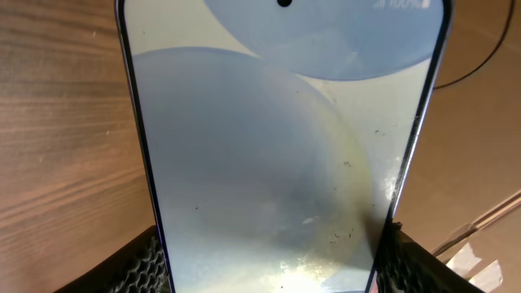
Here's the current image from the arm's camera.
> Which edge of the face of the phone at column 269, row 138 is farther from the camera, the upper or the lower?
The lower edge.
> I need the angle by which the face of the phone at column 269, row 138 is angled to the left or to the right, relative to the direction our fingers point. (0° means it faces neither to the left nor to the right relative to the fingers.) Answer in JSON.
{"direction": "none", "degrees": 0}
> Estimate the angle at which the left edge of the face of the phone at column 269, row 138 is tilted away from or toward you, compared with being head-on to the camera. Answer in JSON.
{"direction": "toward", "degrees": 2}
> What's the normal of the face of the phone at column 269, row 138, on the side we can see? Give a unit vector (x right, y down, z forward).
x=0.00, y=0.41, z=-0.91
